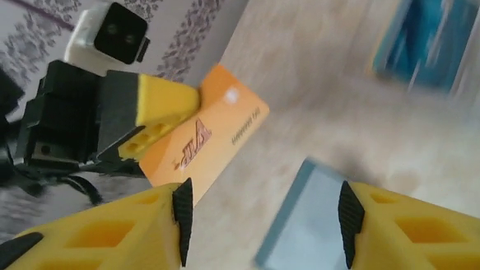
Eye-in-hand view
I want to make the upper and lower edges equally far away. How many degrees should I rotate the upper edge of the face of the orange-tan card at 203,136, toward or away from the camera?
Turn it 13° toward the camera
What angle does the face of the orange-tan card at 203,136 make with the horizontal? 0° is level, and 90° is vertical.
31°
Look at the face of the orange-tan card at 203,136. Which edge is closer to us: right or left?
Right
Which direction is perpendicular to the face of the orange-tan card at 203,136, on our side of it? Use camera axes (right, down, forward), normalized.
(-0.48, -0.18, -0.86)
